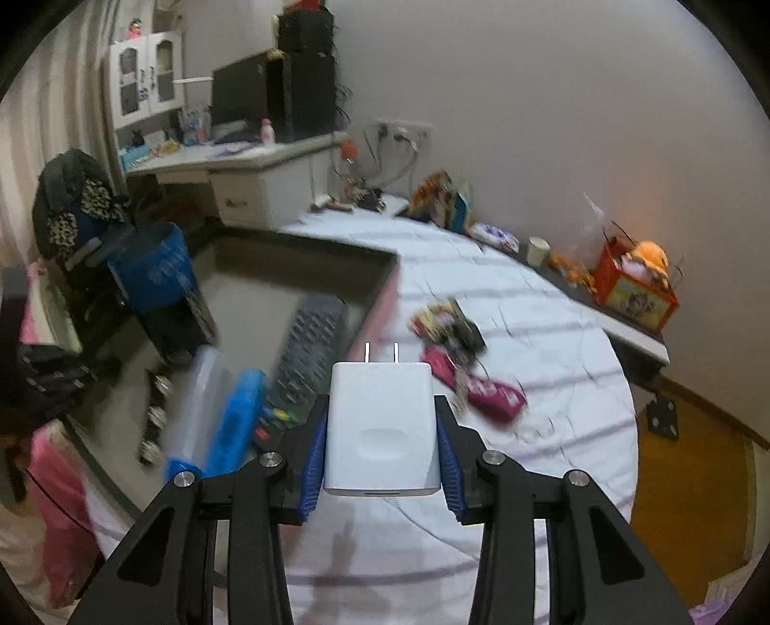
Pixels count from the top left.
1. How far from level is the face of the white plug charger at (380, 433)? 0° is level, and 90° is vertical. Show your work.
Normal (right, down, forward): (0.02, -0.64, -0.77)
Up: (0.05, -0.73, -0.68)
Result: 7 deg.
